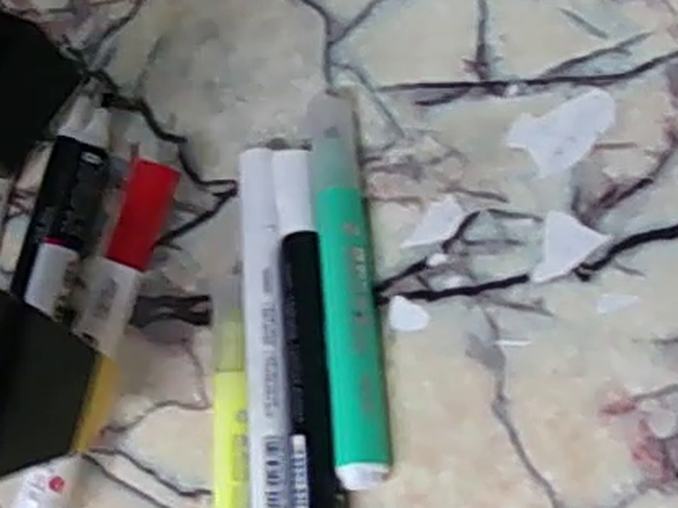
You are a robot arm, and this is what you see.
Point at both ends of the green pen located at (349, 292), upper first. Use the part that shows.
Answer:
(327, 94) and (366, 490)
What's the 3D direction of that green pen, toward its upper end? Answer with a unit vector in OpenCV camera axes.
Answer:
(-0.09, -0.90, 0.43)
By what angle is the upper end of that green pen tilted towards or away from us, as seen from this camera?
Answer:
24 deg away from us
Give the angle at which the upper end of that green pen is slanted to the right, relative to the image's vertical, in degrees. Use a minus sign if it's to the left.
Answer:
-6
